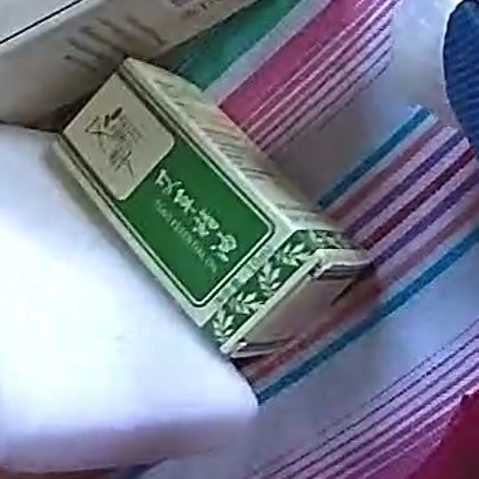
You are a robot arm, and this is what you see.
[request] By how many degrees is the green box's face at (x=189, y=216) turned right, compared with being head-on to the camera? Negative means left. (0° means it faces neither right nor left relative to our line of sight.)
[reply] -30
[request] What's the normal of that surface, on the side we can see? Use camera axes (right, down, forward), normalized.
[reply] [-0.45, -0.06, -0.89]
